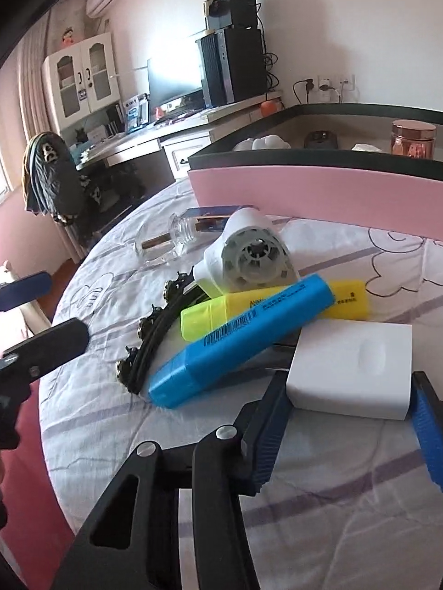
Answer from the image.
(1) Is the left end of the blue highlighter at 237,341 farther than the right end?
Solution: yes
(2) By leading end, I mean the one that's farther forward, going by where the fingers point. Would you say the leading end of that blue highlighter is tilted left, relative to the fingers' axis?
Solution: no
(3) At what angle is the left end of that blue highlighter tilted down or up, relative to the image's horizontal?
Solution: 33° down
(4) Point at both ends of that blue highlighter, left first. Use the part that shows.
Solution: 150,399 and 327,284
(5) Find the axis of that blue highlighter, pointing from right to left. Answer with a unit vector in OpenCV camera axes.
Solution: (-0.83, 0.53, 0.18)
